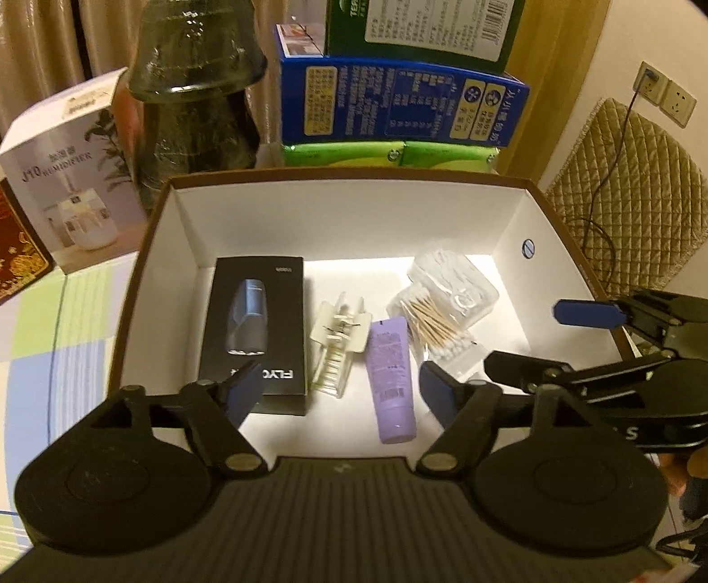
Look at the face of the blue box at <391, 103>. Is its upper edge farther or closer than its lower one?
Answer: Closer
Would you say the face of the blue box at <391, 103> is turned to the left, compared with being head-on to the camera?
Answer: Nope
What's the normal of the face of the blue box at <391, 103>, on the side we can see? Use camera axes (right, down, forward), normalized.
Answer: (0.23, 0.81, -0.55)
